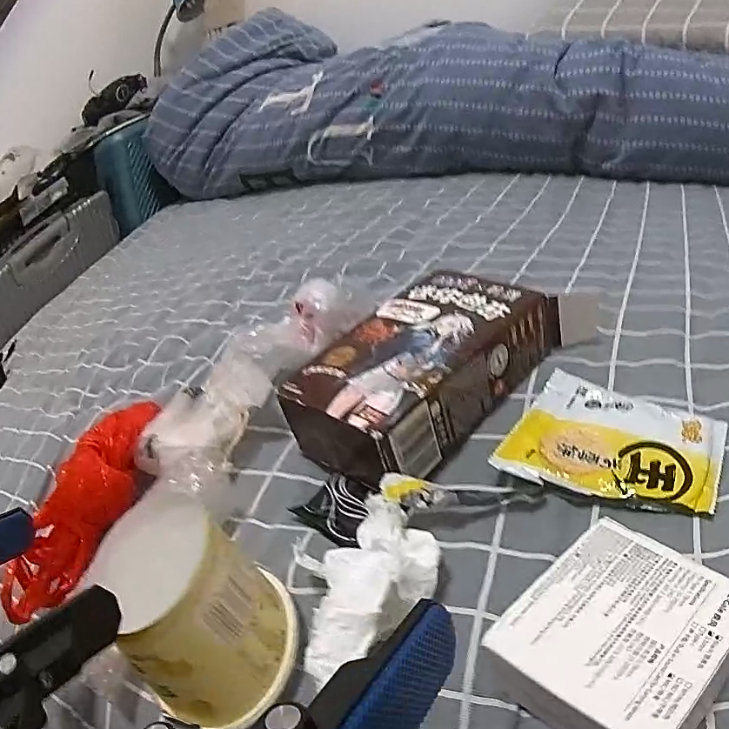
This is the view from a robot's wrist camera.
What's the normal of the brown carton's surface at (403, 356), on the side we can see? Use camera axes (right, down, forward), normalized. x=-0.24, y=-0.82, z=-0.52
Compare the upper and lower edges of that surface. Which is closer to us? lower
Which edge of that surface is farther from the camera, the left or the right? left
